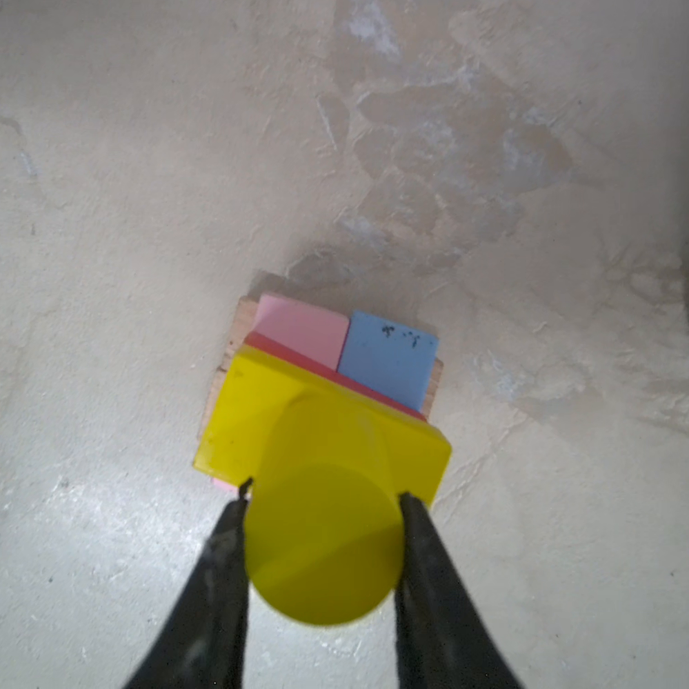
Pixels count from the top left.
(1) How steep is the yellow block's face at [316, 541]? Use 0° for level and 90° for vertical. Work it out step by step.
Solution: Normal (right, down, forward): x=0.04, y=0.15, z=-0.99
Up: x=0.05, y=0.15, z=-0.99
Result: 1°.
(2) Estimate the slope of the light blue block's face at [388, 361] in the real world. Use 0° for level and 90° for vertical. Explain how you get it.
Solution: Normal (right, down, forward): x=0.06, y=0.13, z=-0.99
Up: x=0.05, y=0.15, z=-0.99
Result: 1°.
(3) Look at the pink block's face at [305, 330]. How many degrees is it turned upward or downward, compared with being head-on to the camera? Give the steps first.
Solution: Normal (right, down, forward): x=0.09, y=0.09, z=-0.99
Result: Down by 4°.
